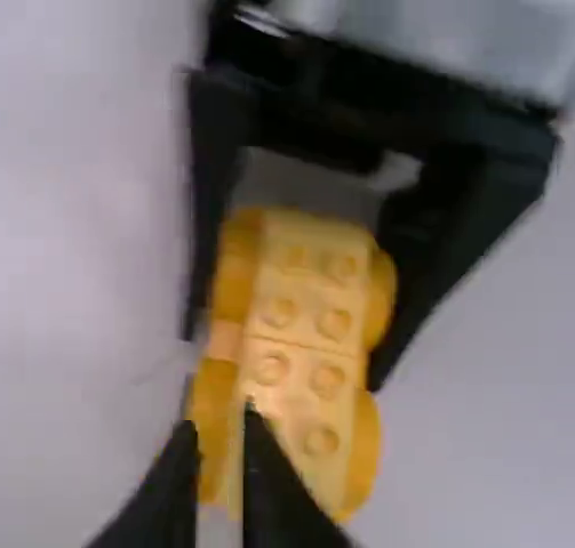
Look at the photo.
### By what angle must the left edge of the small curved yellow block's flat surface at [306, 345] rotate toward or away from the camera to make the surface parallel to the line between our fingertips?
Turn it 3° away from the camera

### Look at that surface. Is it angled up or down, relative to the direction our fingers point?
Up

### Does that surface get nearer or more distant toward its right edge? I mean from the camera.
More distant

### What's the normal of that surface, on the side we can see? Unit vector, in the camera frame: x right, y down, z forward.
(0.20, -0.26, -0.94)

